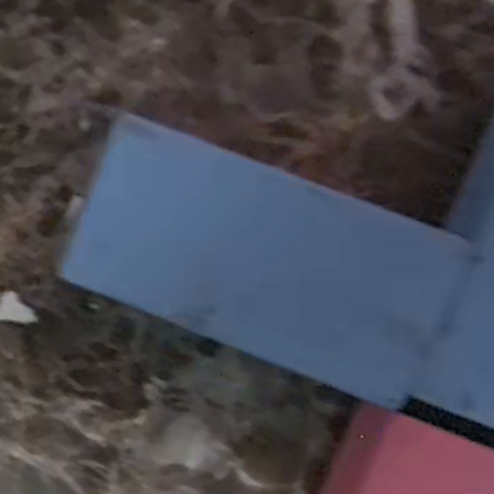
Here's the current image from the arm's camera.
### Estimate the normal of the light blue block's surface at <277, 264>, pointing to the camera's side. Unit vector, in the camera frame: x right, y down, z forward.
[0.28, 0.06, -0.96]

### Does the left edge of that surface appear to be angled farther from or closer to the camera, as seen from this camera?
Closer to the camera

